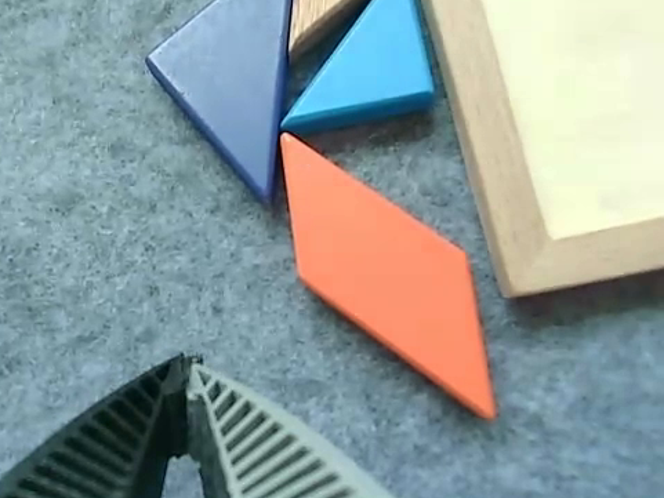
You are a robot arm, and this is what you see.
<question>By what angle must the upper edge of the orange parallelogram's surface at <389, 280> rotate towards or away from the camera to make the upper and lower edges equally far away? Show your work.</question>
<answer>Normal (right, down, forward): x=-0.04, y=-0.18, z=-0.98
Result: Turn it towards the camera by 8 degrees.</answer>
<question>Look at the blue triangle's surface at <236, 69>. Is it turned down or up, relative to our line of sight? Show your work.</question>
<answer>Normal (right, down, forward): x=-0.03, y=-0.18, z=-0.98
Result: Up.</answer>
